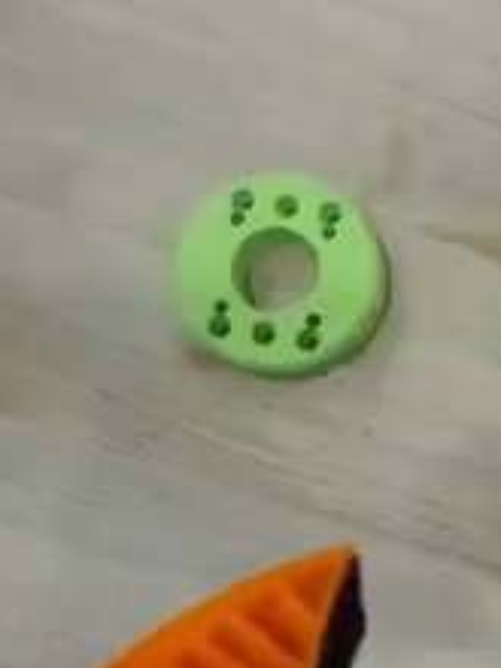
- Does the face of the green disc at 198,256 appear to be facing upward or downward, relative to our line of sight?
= Upward.
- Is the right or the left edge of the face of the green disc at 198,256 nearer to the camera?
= The right edge.
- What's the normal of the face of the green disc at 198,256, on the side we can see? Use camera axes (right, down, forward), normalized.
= (-0.28, -0.27, -0.92)
